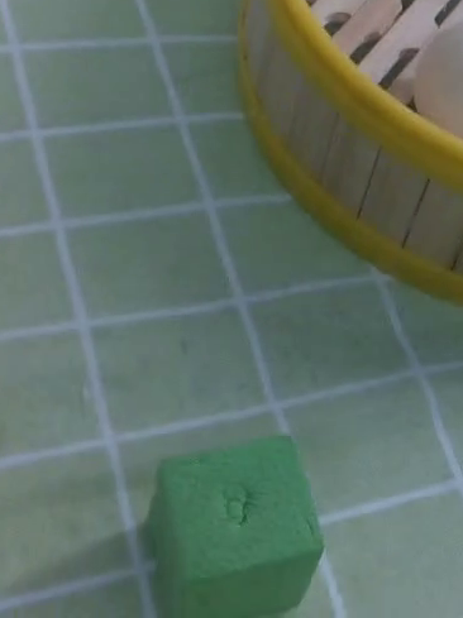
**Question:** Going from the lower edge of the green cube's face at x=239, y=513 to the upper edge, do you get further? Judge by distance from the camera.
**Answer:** Yes.

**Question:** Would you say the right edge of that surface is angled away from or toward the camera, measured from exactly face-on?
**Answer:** Away from the camera.

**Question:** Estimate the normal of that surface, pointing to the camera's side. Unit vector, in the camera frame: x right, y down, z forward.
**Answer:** (0.13, -0.56, -0.82)

